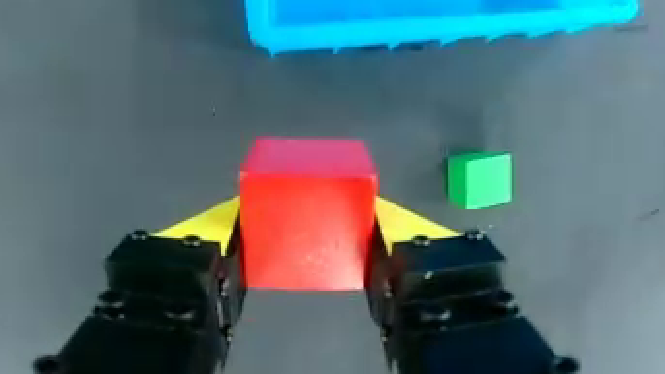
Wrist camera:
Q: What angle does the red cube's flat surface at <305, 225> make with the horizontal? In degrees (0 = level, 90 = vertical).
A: 11°
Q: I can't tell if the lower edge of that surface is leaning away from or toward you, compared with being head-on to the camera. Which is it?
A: Away
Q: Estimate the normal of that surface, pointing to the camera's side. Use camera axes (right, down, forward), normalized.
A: x=0.03, y=0.34, z=-0.94
